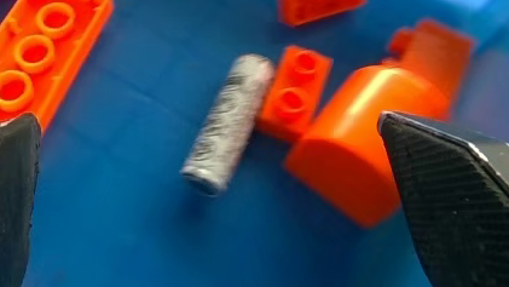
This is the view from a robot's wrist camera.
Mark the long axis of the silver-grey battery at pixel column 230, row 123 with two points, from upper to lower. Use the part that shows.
column 259, row 55 and column 200, row 191

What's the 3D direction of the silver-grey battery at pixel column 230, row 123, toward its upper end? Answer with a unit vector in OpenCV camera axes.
(0.33, -0.83, 0.45)

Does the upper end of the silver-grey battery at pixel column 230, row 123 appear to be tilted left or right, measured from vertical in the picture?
Right.

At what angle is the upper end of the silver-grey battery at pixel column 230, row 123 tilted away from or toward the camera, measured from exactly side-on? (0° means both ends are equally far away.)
28 deg away from the camera.

